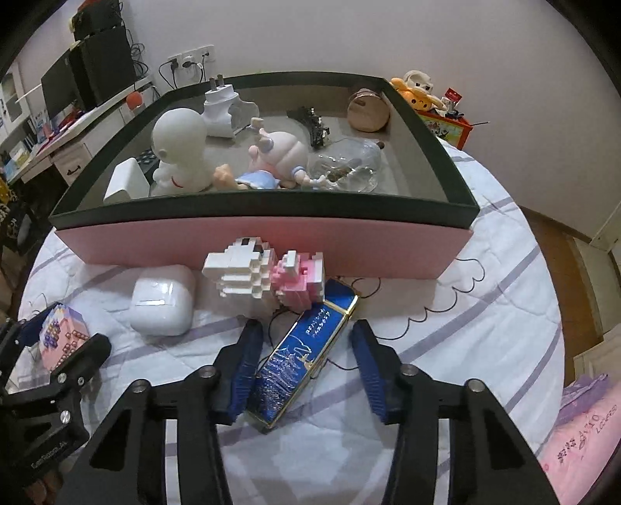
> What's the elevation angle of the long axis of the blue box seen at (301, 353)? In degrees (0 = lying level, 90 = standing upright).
2°
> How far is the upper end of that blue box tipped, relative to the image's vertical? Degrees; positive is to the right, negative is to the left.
35
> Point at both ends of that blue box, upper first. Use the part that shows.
(347, 285) and (252, 418)
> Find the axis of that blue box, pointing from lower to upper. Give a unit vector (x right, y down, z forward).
[0.56, -0.71, 0.43]
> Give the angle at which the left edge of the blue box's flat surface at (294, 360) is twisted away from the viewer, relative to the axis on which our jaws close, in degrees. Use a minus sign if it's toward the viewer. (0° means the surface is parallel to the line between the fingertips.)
4
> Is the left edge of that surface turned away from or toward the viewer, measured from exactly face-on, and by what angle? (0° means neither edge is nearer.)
away from the viewer by 6°
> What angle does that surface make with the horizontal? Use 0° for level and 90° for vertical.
3°
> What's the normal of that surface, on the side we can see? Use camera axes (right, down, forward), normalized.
[-0.05, -0.54, -0.84]
